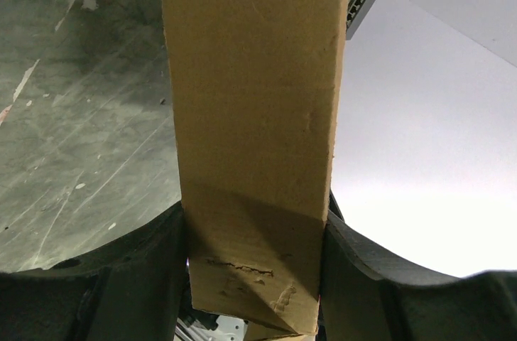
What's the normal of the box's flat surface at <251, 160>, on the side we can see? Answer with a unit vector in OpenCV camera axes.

[-0.24, 0.37, -0.90]

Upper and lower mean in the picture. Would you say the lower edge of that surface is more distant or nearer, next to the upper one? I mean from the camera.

More distant.

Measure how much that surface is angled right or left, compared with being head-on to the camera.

16° left.

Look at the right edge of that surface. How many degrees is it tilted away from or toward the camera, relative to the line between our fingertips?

12° toward the camera.

